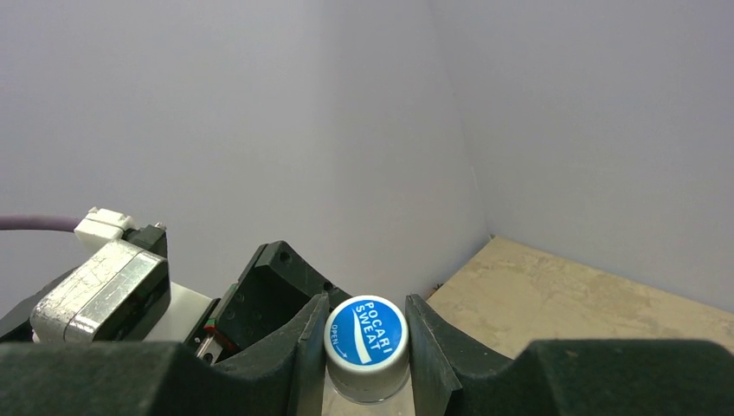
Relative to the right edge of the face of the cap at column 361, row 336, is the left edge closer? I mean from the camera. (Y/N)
N
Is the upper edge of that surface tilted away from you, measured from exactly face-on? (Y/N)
Y
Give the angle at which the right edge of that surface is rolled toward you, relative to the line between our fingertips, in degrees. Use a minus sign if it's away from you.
7
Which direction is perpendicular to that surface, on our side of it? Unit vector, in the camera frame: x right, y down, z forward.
[-0.13, -0.72, -0.68]
